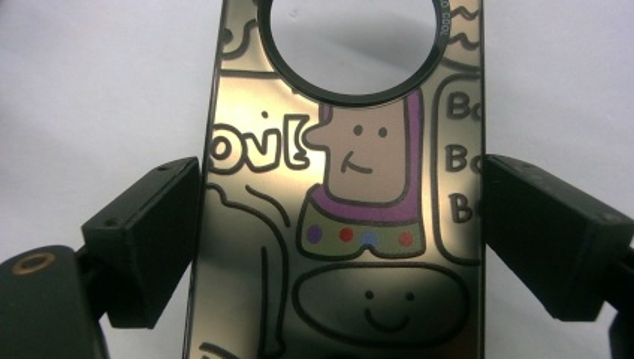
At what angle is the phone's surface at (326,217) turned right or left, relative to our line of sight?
1 degree right.
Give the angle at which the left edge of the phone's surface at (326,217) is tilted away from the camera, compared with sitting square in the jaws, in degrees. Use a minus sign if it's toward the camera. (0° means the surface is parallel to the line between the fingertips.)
1
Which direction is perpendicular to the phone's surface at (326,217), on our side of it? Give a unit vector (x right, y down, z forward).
(-0.01, -0.13, -0.99)
